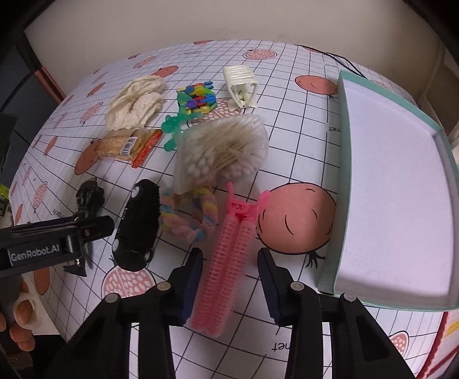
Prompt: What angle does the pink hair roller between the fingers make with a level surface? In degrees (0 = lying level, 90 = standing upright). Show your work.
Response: Ends: upper (x=250, y=185); lower (x=204, y=334)
Axis, lower to upper (right, down, forward): x=0.29, y=-0.88, z=0.37
Up: x=-0.13, y=-0.45, z=-0.89
Result: 2°.

